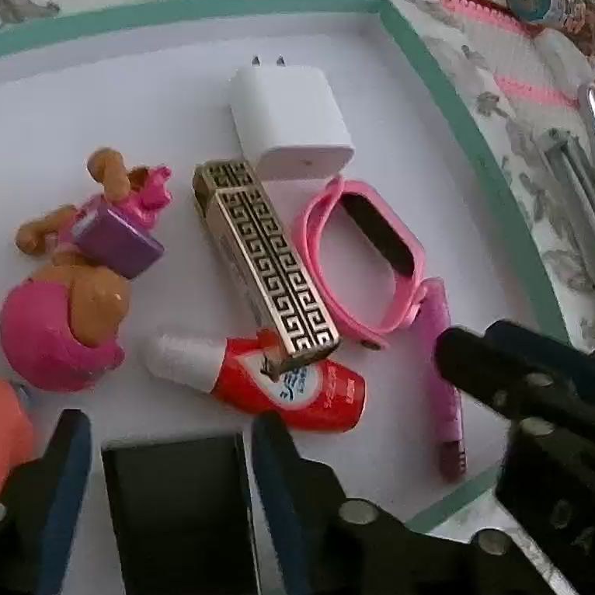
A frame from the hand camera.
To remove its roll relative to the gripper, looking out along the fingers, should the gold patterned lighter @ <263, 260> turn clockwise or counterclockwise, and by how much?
Turn it 24 deg clockwise

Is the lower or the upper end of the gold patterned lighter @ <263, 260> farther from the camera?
The upper end

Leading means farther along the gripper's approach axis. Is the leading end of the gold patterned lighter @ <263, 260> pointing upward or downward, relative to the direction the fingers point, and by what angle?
47 deg upward

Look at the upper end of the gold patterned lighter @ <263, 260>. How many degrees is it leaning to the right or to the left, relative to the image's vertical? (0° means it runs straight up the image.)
27 deg to the left

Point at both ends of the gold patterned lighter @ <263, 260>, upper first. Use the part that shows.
<210, 159> and <312, 363>

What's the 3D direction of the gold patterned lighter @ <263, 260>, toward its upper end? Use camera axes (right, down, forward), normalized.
[-0.42, -0.84, 0.35]

